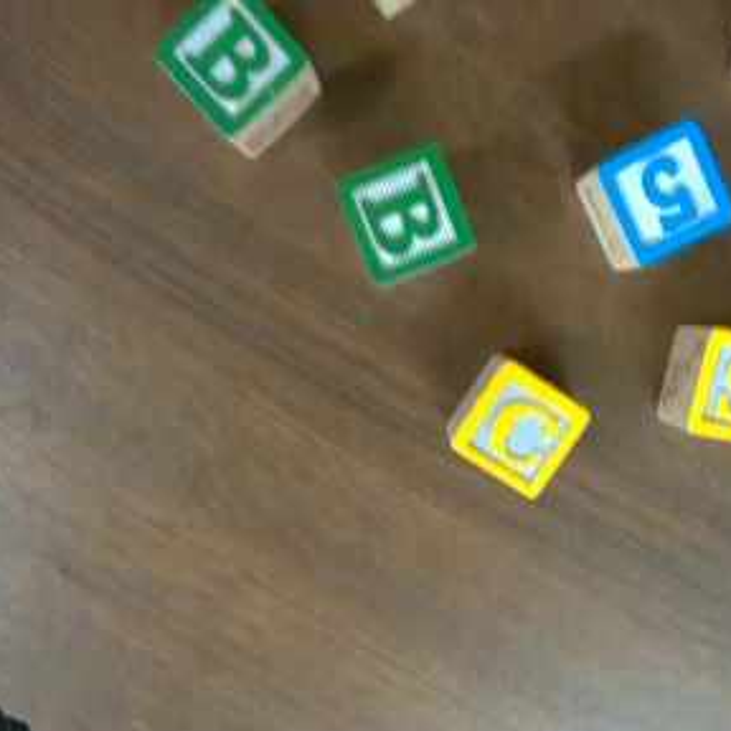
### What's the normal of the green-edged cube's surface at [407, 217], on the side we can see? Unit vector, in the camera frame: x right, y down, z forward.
[-0.08, 0.09, -0.99]

